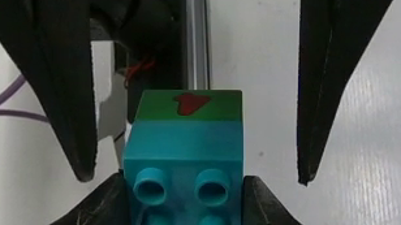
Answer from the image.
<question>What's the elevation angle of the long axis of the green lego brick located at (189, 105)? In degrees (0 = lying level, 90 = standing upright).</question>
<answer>29°.</answer>
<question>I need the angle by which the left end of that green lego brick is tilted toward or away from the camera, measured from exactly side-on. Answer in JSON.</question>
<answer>{"direction": "away", "degrees": 7}</answer>
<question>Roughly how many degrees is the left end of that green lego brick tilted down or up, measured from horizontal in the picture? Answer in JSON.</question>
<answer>{"direction": "up", "degrees": 1}</answer>
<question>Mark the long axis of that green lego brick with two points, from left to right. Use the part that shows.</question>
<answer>(137, 104) and (241, 106)</answer>
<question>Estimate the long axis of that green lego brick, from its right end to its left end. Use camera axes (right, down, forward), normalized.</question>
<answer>(-1.00, -0.02, 0.09)</answer>
